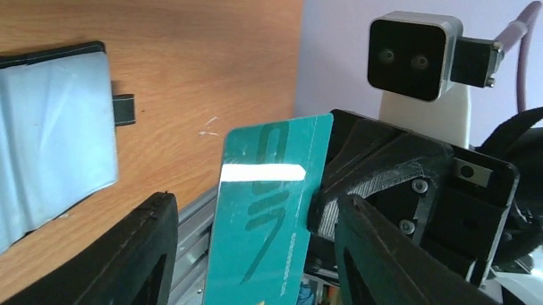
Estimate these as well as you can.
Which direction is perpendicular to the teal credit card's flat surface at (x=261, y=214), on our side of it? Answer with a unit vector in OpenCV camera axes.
(0.67, 0.31, -0.67)

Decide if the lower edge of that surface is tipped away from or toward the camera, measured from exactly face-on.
away

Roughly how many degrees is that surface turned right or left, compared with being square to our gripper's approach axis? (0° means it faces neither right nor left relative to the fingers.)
41 deg right

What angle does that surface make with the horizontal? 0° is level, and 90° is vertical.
28 deg

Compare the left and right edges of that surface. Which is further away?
right

